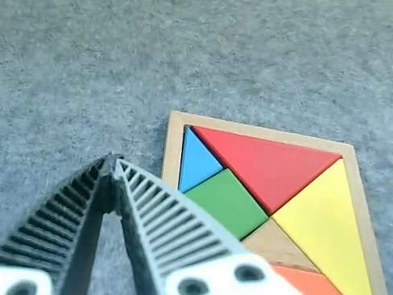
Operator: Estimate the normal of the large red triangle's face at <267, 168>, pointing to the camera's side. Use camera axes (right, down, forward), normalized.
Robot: (0.23, -0.53, -0.81)
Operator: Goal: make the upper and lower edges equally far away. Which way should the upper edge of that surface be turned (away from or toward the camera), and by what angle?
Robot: turn it toward the camera by 32 degrees
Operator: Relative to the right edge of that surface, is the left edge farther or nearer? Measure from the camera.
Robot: nearer
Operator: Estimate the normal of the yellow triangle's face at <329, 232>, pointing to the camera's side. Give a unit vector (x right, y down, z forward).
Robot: (0.25, -0.52, -0.81)
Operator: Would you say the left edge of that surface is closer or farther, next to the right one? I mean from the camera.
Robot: closer
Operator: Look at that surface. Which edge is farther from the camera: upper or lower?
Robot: upper
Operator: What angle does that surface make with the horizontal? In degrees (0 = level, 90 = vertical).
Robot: 1 degree
